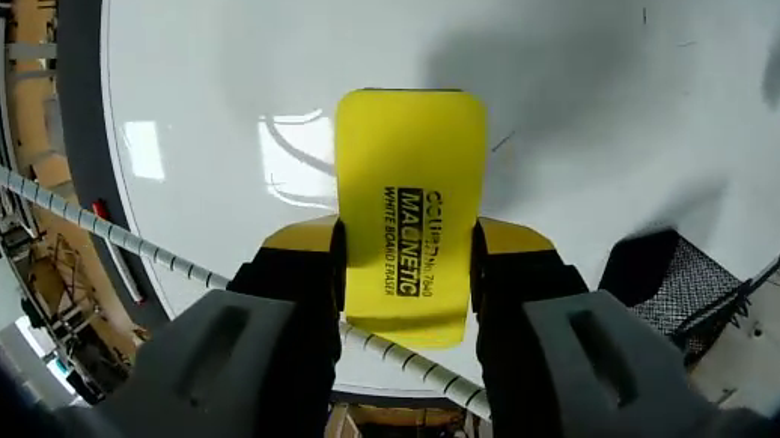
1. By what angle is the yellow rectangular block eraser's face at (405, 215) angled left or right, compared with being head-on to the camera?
left by 5°
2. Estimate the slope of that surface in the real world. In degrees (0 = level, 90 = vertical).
5°
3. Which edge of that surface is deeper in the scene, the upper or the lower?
lower
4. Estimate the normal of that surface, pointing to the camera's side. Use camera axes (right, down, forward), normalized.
[-0.13, 0.39, -0.91]
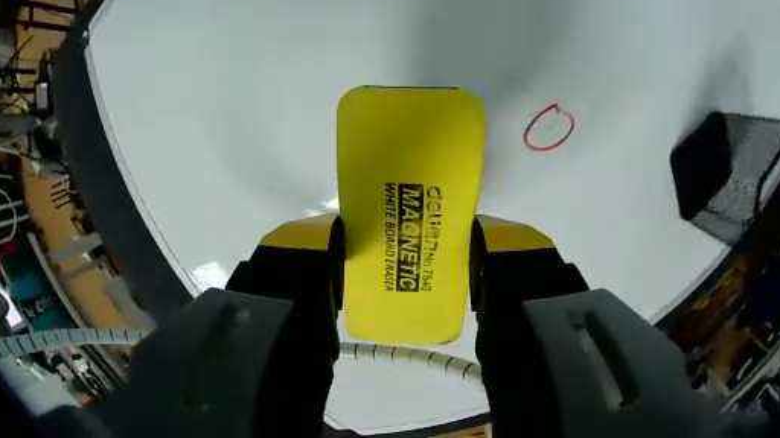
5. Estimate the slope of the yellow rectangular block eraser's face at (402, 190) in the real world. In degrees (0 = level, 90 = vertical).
8°
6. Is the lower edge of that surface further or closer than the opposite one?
further
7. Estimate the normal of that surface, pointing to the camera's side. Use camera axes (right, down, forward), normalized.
[-0.05, 0.31, -0.95]
